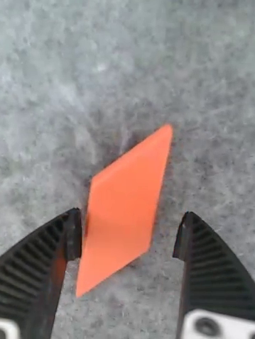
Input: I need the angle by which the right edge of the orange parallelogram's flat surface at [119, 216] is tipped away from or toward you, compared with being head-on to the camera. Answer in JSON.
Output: {"direction": "away", "degrees": 3}
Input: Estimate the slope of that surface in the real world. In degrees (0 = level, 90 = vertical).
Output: 7 deg
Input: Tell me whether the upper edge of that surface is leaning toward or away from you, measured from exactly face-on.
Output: Toward
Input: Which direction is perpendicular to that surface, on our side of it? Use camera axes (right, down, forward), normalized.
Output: (0.07, 0.33, -0.94)
